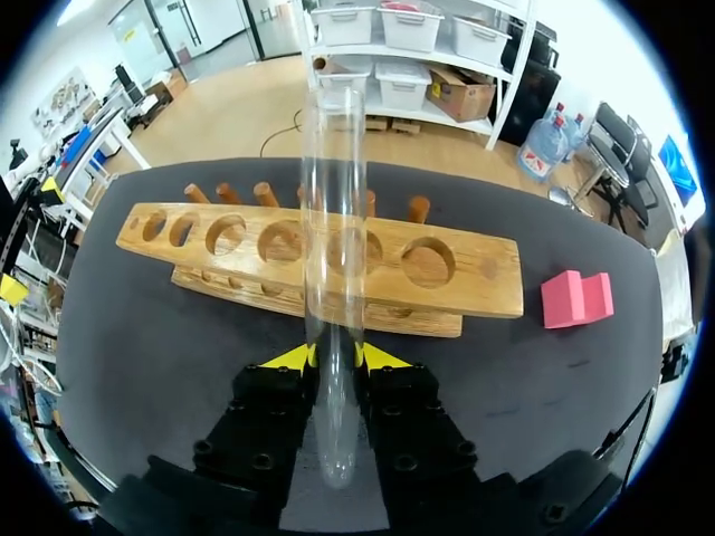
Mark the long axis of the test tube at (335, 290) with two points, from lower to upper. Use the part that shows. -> (338, 488) and (336, 88)
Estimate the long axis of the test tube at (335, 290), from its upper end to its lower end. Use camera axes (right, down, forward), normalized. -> x=0.00, y=1.00, z=0.04
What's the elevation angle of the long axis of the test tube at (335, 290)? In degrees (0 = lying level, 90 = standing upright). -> 23 degrees.
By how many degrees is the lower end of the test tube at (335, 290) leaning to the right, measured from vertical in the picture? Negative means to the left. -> 0
